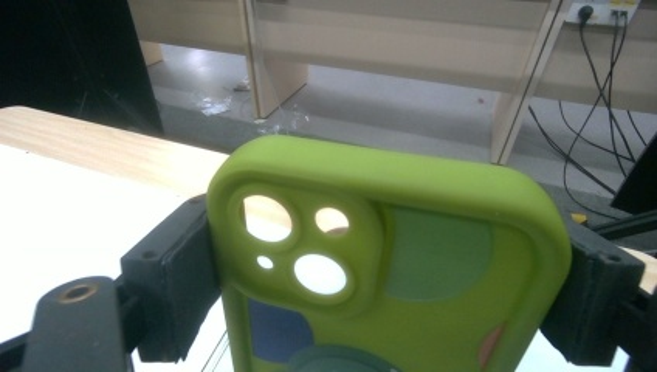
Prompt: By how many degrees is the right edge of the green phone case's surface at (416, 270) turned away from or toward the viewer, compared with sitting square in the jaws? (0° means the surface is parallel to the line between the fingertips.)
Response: Toward the viewer by 12°

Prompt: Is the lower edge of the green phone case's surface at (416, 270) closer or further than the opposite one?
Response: Further

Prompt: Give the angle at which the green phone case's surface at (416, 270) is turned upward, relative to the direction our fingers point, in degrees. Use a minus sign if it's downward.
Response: -7

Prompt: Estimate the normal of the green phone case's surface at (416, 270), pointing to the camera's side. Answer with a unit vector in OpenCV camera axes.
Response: (-0.21, 0.40, -0.89)

